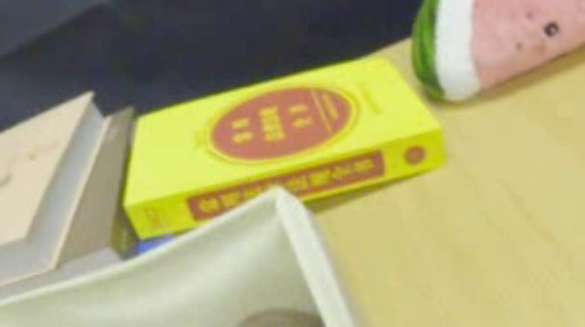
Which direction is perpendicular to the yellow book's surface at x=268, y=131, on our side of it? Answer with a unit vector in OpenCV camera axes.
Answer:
(-0.21, -0.79, -0.57)
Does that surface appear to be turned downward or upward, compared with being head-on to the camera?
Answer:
Upward.
